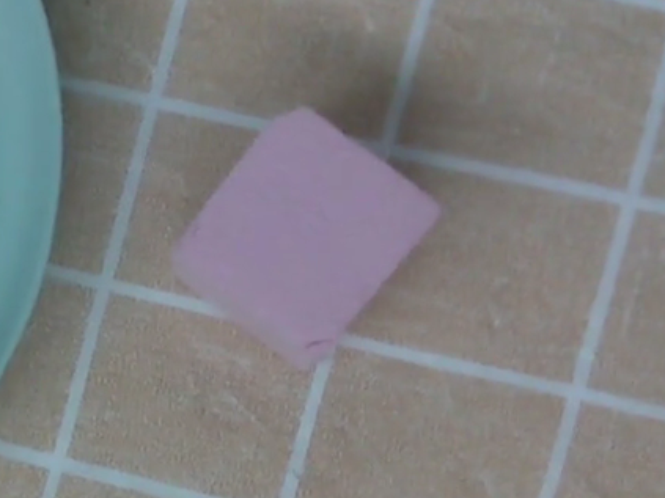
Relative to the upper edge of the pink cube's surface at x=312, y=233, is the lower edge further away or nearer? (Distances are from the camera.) nearer
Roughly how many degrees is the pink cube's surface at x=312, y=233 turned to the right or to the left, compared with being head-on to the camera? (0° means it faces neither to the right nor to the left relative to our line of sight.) 3 degrees right
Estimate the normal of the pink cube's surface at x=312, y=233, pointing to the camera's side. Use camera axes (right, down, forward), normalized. [0.06, -0.14, -0.99]
